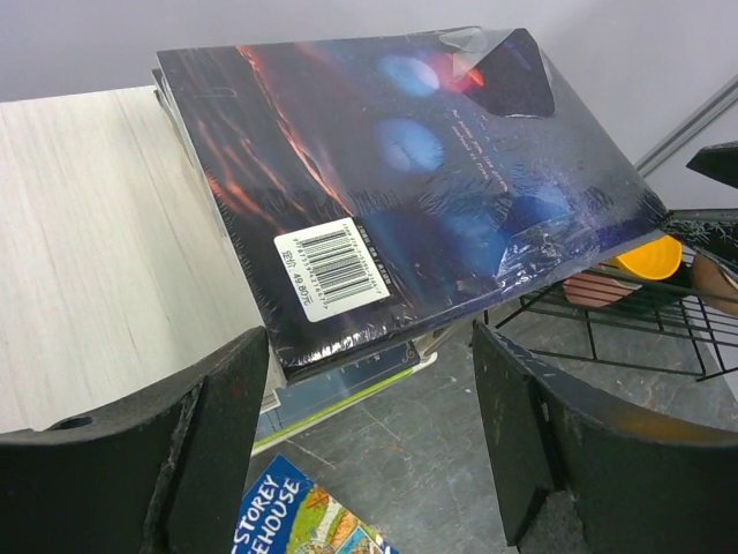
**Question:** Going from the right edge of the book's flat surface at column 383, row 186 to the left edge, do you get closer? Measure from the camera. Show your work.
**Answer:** Normal (right, down, forward): (0.26, -0.47, -0.85)
Result: yes

